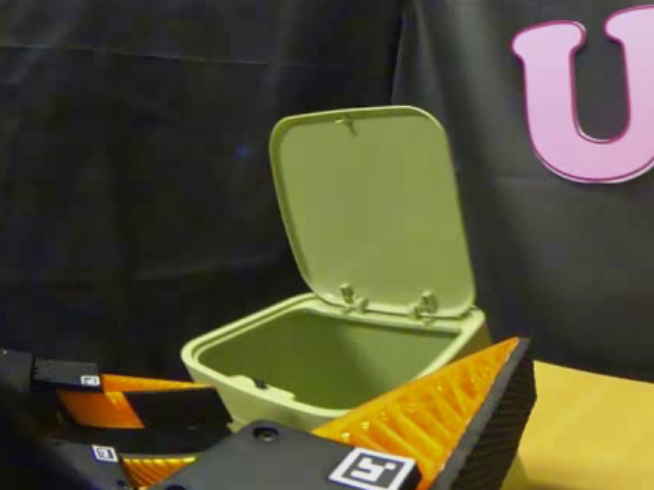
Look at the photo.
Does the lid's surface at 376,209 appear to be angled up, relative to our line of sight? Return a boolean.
False
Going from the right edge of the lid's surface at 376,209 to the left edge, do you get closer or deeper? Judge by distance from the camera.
Deeper
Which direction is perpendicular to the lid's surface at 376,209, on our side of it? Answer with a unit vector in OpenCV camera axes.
x=-0.52, y=0.32, z=-0.80
